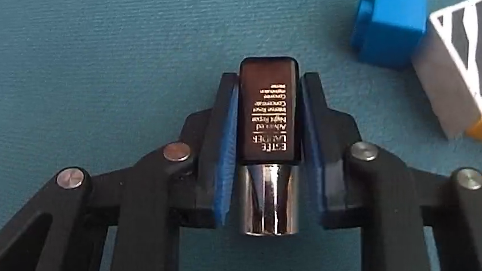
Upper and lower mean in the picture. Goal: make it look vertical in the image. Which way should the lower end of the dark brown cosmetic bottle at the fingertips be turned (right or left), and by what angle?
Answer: Turn it left by 1°.
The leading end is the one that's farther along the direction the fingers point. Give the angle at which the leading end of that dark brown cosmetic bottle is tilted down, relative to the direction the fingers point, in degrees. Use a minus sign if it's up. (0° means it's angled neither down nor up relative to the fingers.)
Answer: -42
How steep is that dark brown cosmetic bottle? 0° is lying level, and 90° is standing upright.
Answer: 6°.
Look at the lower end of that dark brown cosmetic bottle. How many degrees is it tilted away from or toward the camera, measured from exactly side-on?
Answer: Toward by 9°.
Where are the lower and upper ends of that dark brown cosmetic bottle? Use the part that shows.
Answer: <270, 235> and <266, 57>
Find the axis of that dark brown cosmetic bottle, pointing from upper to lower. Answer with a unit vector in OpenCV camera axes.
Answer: (-0.01, 0.98, -0.17)
